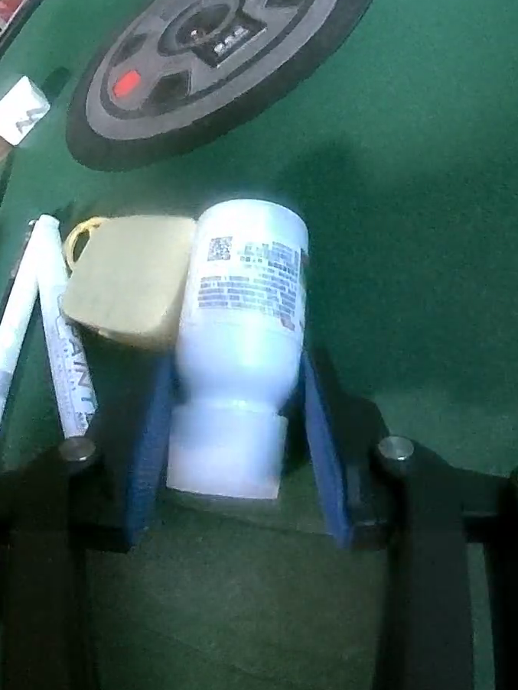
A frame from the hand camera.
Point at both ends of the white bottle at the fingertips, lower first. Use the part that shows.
(223, 498) and (256, 199)
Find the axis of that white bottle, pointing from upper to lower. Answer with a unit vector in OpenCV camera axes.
(-0.09, 0.98, -0.18)
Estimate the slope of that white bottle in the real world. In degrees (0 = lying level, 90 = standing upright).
6 degrees
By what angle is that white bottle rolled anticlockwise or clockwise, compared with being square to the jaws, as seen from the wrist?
clockwise by 8 degrees
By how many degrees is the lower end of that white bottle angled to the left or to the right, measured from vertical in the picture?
left by 6 degrees
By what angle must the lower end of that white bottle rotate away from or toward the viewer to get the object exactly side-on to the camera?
turn it away from the viewer by 11 degrees
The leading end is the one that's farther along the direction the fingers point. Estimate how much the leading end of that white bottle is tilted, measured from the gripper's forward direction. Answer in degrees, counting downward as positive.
-52
